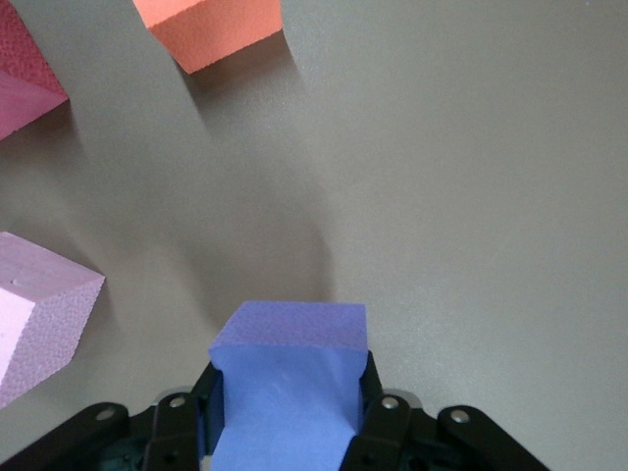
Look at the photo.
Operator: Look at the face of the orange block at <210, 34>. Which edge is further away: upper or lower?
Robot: Lower
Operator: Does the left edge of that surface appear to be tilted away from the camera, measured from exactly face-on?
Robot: Nope
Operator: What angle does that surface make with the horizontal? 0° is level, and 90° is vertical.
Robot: 89 degrees
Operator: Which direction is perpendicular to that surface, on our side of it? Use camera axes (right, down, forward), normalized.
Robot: [0.42, 0.90, 0.11]
